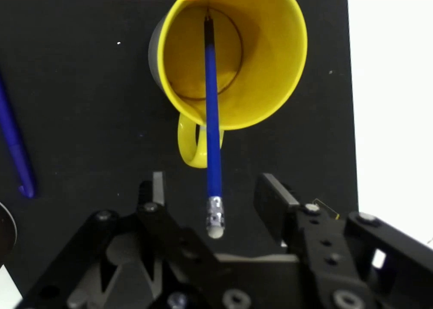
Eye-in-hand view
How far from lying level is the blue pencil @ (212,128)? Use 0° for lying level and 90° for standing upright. 49 degrees
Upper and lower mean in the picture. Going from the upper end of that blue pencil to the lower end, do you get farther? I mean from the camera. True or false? false
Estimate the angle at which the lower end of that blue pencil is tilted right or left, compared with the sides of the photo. 2 degrees right
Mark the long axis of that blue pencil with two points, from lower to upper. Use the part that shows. (216,238) and (208,11)
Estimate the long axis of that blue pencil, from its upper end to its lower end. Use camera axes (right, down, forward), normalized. [0.03, 0.86, -0.51]
